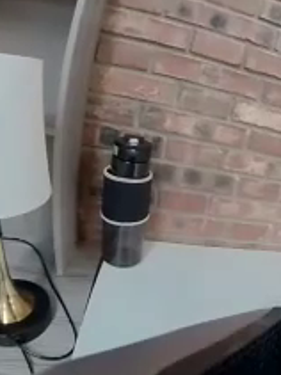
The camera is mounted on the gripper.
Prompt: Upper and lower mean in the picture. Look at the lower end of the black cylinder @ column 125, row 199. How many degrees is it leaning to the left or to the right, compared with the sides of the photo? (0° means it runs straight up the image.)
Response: 6 deg left

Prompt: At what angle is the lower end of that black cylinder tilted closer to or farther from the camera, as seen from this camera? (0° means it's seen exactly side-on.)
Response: 22 deg farther

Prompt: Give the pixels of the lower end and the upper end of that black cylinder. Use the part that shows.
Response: column 120, row 265 and column 135, row 135

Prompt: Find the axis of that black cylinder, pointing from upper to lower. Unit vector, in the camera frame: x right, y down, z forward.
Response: x=-0.13, y=0.94, z=0.31

